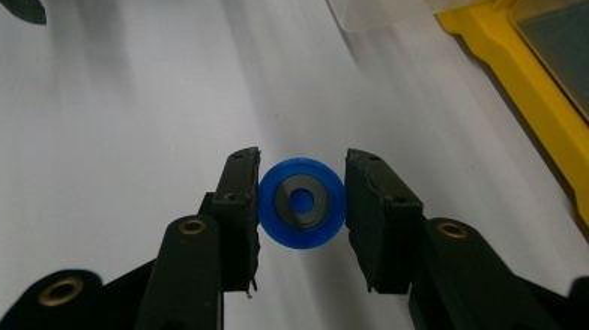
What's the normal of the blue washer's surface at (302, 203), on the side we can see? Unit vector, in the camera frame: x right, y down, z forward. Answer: (0.08, -0.01, -1.00)
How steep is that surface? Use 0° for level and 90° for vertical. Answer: 19°
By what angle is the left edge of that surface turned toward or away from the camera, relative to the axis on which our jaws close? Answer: 0°
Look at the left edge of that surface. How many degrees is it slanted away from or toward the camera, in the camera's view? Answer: 6° toward
